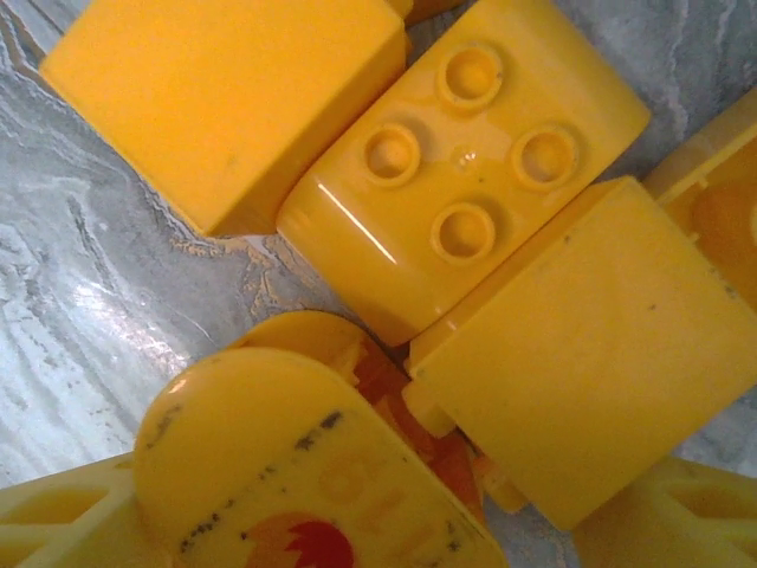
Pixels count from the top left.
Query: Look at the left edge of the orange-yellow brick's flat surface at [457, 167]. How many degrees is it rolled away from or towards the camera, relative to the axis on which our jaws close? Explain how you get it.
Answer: Normal (right, down, forward): x=-0.07, y=0.07, z=-0.99
Line between the fingertips: x=1.00, y=-0.02, z=-0.01
Result: away by 4 deg
